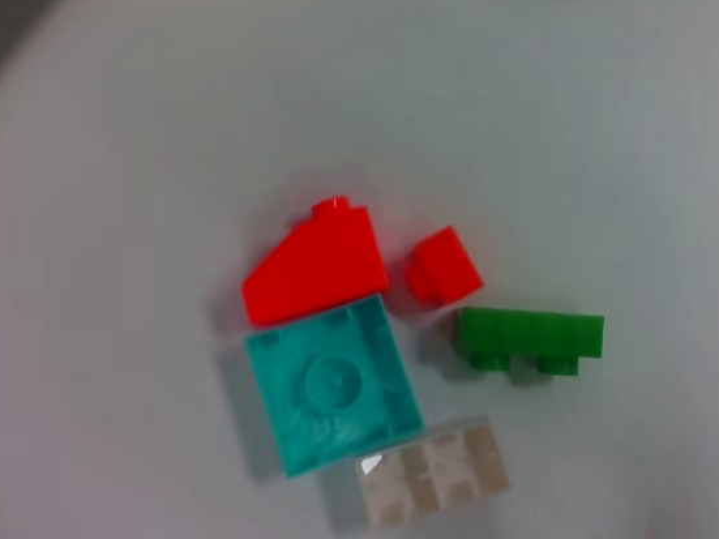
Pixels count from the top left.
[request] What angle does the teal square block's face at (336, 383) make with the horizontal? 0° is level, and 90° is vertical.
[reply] 2°
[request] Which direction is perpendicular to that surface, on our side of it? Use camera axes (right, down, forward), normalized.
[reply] [0.01, -0.09, -1.00]
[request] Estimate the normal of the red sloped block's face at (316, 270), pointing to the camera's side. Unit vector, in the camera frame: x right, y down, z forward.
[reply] [-0.03, -0.10, -0.99]
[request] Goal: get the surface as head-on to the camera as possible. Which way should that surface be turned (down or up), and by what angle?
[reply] Turn it down by 6°
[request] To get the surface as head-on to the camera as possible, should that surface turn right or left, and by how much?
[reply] Turn it right by 5°
